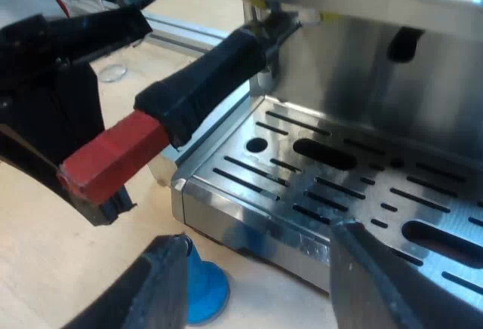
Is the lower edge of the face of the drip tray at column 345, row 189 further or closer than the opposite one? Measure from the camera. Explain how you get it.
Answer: Normal (right, down, forward): (-0.18, -0.67, -0.72)
Result: closer
